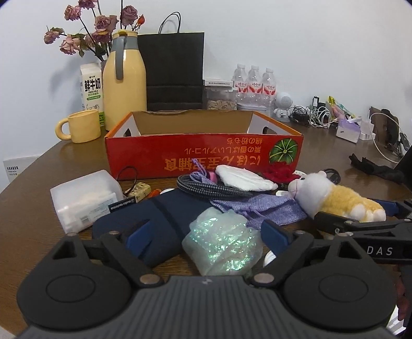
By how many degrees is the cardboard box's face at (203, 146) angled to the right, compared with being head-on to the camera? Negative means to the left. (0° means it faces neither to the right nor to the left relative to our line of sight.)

11

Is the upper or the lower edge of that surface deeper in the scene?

lower

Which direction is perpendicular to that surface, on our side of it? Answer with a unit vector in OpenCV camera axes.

x=0.18, y=0.49, z=-0.85

